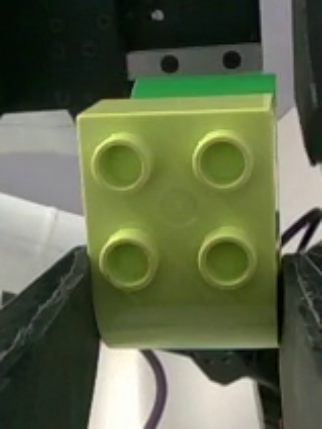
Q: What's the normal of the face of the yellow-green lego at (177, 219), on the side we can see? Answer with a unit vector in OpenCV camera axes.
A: x=-0.09, y=0.29, z=-0.95
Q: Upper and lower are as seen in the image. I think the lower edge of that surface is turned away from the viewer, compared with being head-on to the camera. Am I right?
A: Yes
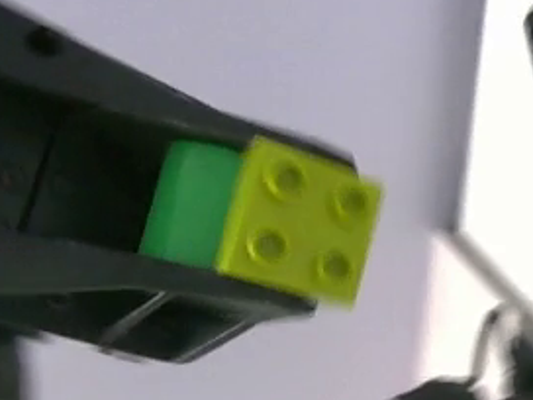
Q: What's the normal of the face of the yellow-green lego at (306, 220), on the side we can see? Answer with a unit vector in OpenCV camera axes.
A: x=0.17, y=-0.12, z=-0.98
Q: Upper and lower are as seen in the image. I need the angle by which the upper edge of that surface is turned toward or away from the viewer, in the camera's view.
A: Away from the viewer by 5°
